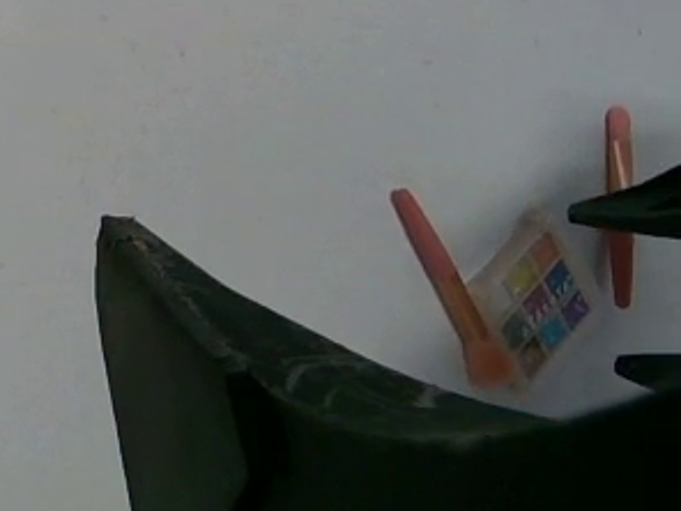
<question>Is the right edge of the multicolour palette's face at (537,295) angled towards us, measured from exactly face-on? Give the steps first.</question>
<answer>Normal (right, down, forward): (0.71, 0.12, -0.69)
Result: No</answer>
